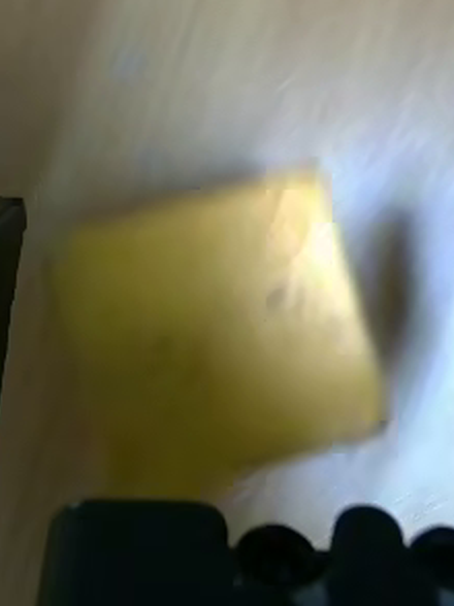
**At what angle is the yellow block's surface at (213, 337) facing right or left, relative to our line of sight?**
1 degree right

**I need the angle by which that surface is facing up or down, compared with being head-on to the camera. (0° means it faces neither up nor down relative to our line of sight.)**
7 degrees down

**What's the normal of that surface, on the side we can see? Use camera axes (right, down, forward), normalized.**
(0.03, 0.08, -1.00)

